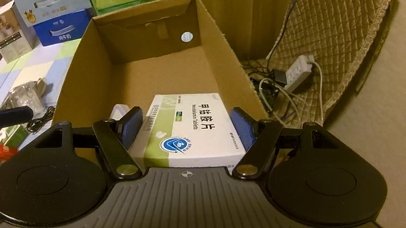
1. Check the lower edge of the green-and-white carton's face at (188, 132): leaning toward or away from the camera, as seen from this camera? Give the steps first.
Normal (right, down, forward): (-0.02, -0.79, -0.61)
Result: Toward.
